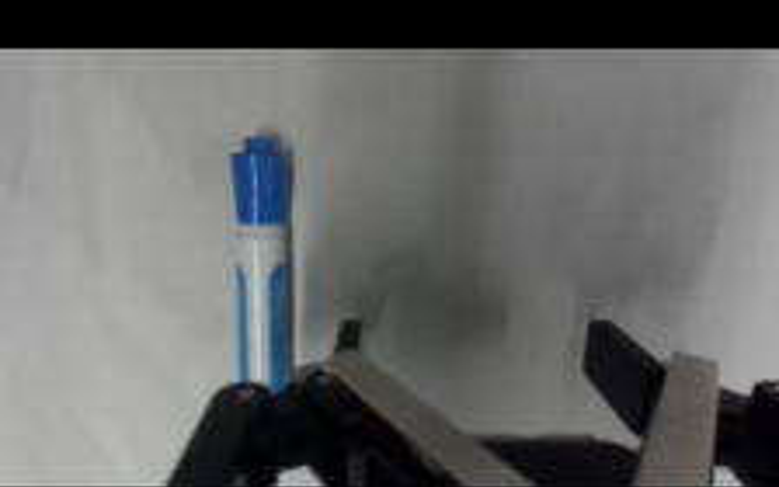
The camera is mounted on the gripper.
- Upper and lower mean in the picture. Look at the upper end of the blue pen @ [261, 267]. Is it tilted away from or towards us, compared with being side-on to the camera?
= towards
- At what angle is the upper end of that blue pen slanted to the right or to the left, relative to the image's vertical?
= 1 degree left
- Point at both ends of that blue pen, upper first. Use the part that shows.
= [258, 140] and [265, 392]
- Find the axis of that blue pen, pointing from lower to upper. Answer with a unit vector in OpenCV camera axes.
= x=0.05, y=-0.99, z=-0.16
